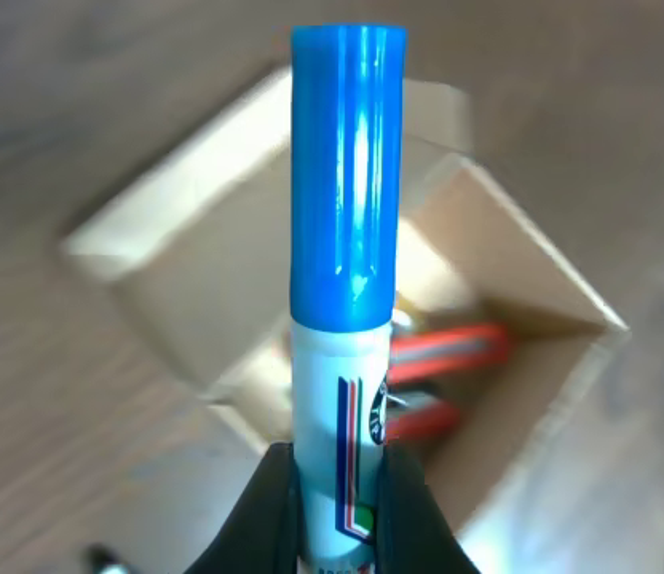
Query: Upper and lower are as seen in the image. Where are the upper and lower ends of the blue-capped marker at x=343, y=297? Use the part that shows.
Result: x=352, y=25 and x=333, y=572
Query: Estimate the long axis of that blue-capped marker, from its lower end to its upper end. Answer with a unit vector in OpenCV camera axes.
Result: (0.03, -0.98, -0.21)
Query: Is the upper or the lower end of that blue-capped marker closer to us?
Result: Upper
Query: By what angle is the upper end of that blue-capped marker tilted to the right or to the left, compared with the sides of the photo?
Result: Right by 2°
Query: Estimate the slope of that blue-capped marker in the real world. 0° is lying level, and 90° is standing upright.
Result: 22°
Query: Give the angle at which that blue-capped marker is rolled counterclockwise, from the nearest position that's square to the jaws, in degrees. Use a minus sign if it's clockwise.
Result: -1
